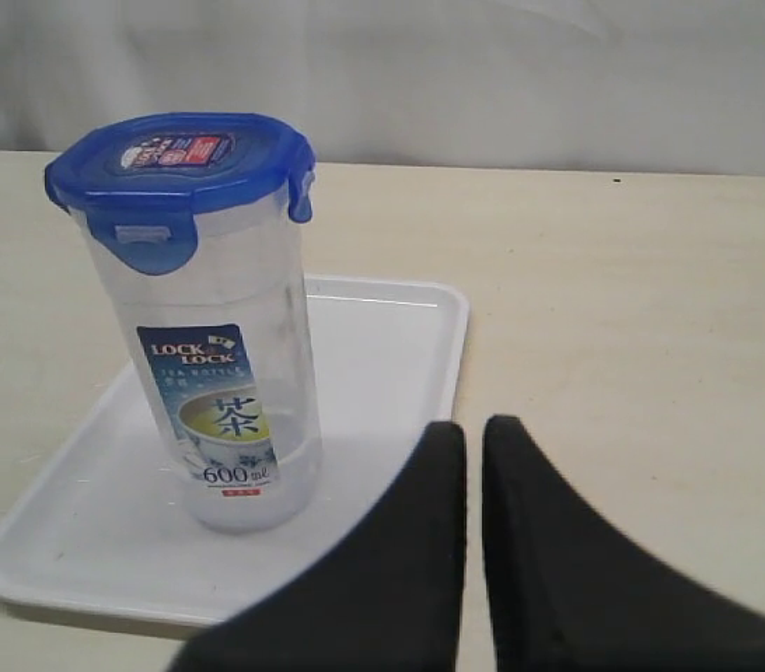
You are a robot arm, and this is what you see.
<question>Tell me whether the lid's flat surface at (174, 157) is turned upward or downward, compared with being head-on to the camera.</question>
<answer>Up.</answer>
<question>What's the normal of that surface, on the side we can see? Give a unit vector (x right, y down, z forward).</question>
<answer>x=-0.07, y=-0.80, z=-0.60</answer>
